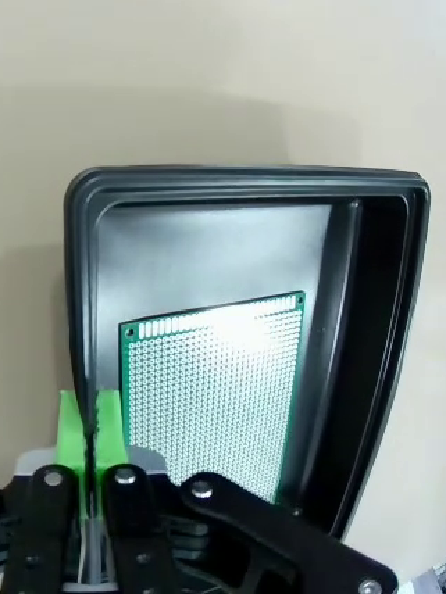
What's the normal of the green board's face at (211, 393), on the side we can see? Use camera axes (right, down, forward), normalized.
x=0.51, y=0.30, z=-0.81
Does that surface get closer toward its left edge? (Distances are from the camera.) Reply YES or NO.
YES
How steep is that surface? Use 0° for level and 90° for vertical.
3 degrees.
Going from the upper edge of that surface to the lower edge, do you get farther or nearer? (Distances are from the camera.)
Farther.
